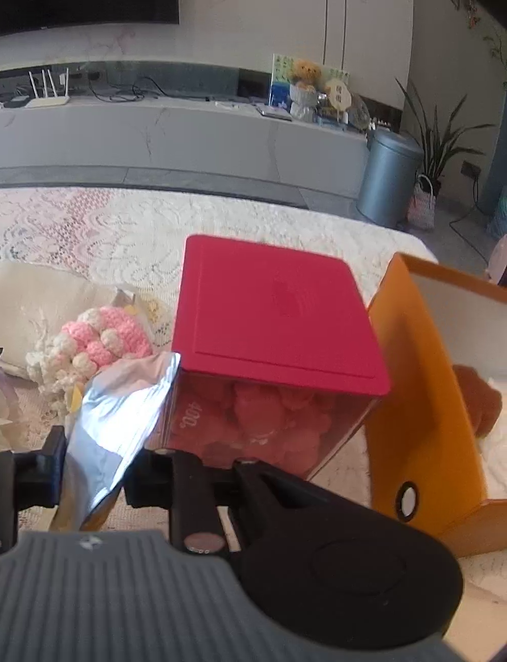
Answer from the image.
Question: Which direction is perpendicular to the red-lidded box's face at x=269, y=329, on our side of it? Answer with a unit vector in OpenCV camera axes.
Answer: [0.23, -0.69, -0.69]

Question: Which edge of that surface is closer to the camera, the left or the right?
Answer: The left edge.

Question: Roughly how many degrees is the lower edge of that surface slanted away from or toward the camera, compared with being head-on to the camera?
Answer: 46° toward the camera.

